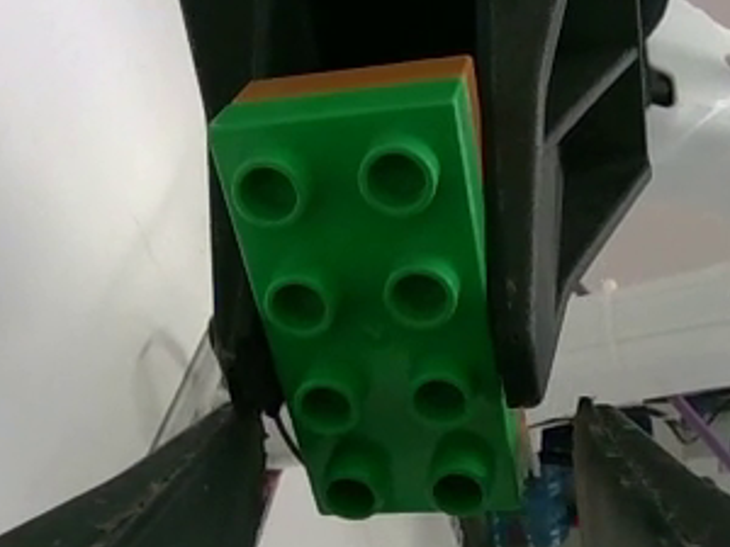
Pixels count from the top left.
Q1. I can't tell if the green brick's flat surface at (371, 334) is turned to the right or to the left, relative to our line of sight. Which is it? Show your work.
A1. Normal (right, down, forward): [-0.13, 0.45, -0.88]
Result: left

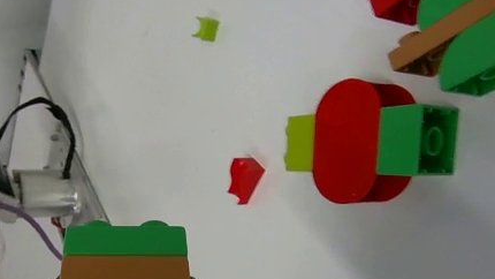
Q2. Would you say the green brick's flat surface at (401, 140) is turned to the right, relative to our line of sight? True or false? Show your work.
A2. Normal (right, down, forward): [-0.72, -0.05, -0.70]
Result: false

